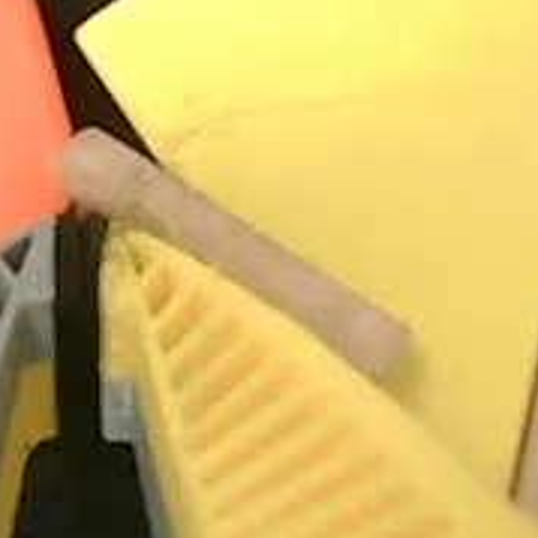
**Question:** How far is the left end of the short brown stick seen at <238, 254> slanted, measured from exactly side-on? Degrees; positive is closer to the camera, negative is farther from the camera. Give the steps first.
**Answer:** Ends: left <62, 149>; right <420, 362>
Axis, right to left (right, down, forward): x=-0.84, y=-0.49, z=-0.22
Result: 11

